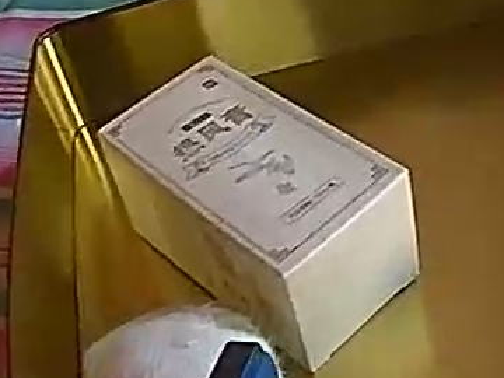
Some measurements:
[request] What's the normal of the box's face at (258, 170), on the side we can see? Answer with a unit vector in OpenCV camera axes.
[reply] x=-0.19, y=-0.69, z=-0.70
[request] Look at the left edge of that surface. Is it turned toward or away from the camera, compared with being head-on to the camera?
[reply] Away
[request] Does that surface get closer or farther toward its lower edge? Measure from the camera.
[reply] Closer
